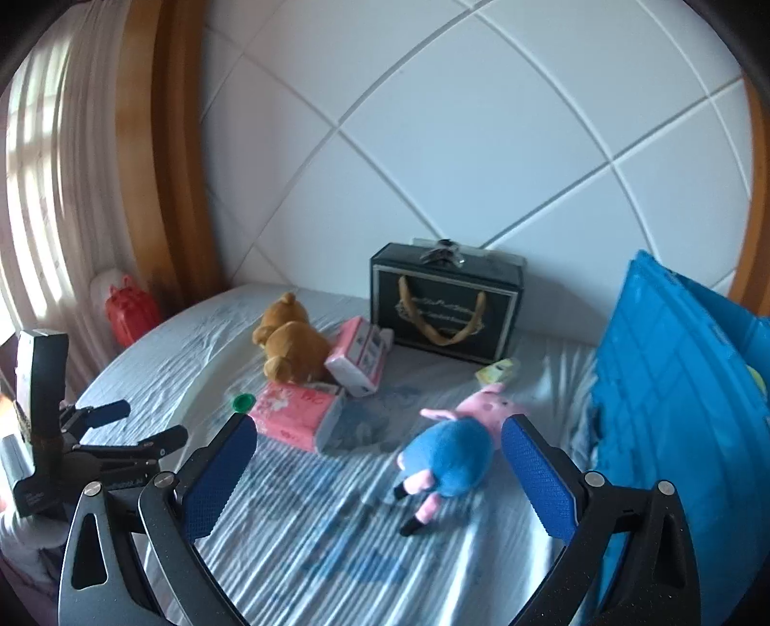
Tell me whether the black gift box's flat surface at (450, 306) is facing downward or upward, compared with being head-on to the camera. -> Downward
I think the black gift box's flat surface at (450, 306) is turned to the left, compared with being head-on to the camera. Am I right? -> Yes
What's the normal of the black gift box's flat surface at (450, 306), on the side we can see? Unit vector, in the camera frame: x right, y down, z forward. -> x=-0.37, y=0.47, z=-0.80
